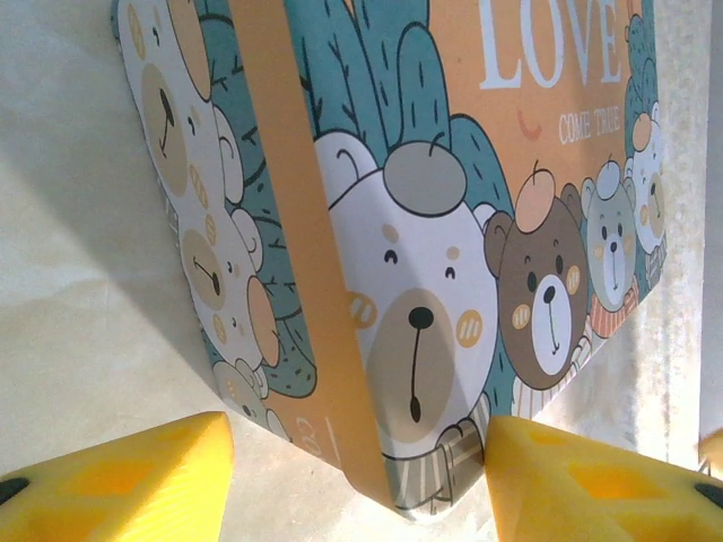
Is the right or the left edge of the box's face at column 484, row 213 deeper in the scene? Right
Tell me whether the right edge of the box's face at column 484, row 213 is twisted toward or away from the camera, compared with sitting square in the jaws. Away
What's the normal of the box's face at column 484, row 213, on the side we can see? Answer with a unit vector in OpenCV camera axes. (0.67, 0.03, -0.74)
